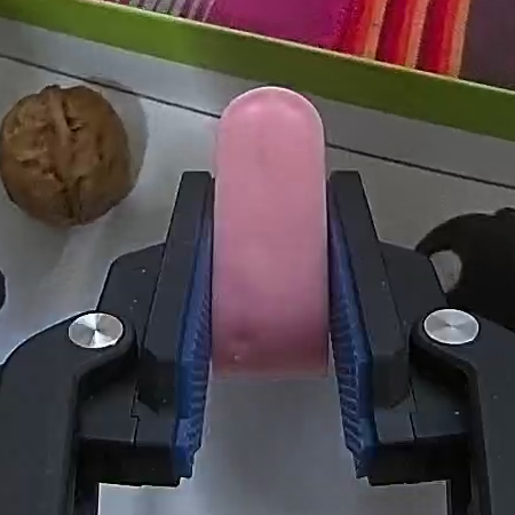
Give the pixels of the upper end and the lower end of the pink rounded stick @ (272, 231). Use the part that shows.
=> (271, 86) and (273, 376)
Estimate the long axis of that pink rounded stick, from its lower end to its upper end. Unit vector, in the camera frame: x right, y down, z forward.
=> [0.00, -1.00, 0.05]
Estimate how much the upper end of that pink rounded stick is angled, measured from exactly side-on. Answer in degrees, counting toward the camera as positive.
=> -5
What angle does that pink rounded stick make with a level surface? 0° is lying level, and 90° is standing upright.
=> 15 degrees
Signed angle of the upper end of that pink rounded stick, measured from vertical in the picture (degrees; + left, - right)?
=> 0
